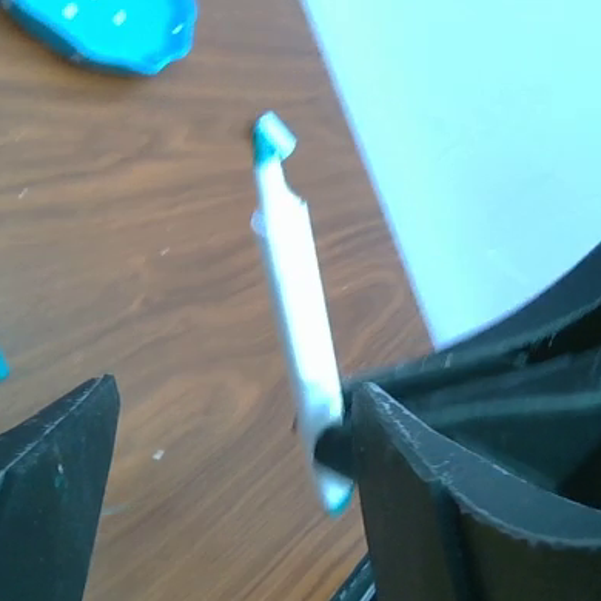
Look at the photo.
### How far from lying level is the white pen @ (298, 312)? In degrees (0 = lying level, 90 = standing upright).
22°

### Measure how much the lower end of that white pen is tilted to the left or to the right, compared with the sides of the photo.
10° to the right

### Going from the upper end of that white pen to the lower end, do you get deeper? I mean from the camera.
yes

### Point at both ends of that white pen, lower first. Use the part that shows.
(333, 514) and (263, 113)

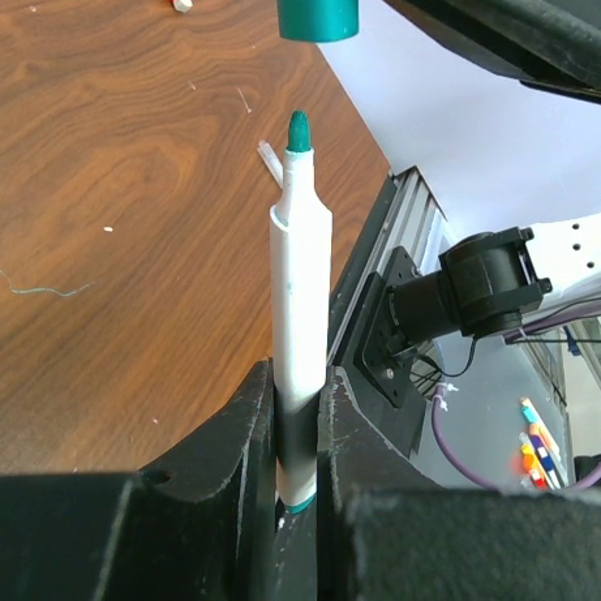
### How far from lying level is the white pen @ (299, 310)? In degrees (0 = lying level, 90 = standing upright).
34°

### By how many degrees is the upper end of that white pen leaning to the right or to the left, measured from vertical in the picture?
1° to the right

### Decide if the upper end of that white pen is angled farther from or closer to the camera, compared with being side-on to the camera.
closer to the camera

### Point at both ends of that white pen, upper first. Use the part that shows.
(302, 112) and (297, 512)

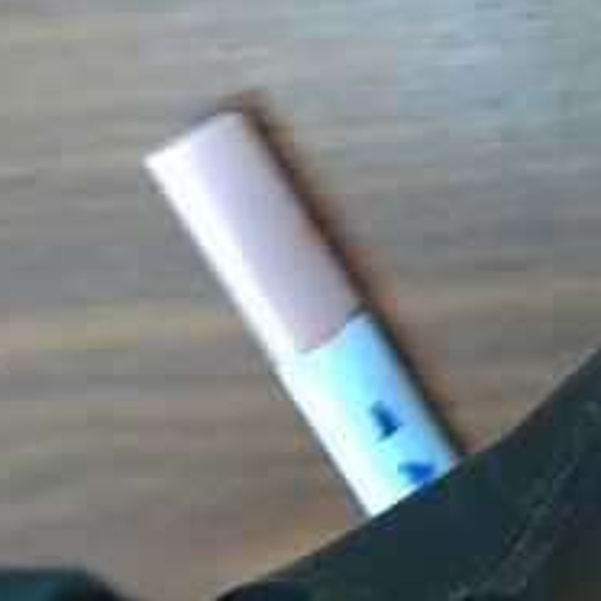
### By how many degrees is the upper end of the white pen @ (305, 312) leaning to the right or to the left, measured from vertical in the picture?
33° to the left

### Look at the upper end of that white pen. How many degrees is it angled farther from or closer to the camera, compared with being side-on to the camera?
12° closer to the camera

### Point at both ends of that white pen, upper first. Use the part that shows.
(187, 128) and (418, 488)

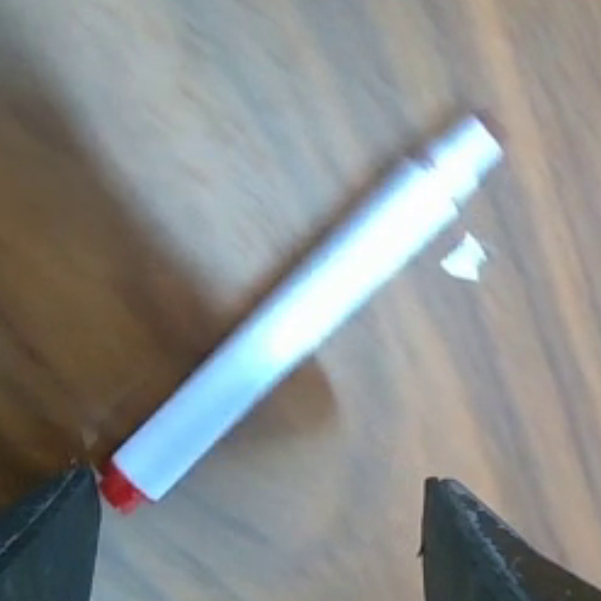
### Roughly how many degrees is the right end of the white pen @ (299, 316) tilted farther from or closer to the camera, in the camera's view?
7° farther from the camera

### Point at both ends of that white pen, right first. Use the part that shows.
(488, 128) and (110, 502)

